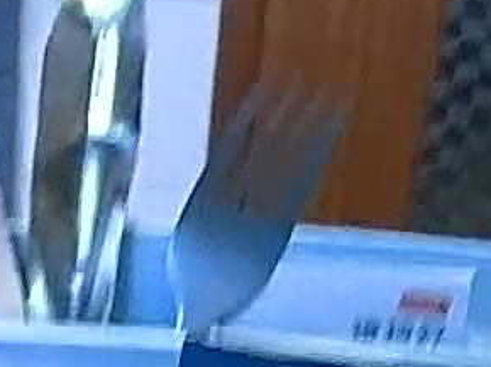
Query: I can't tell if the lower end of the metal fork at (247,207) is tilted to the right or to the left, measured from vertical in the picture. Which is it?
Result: To the left.
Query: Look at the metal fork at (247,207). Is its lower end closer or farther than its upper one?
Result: Farther.
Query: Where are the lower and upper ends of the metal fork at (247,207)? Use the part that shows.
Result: (189,332) and (307,84)
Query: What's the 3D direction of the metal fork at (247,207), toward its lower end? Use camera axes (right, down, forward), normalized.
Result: x=-0.41, y=0.89, z=0.21
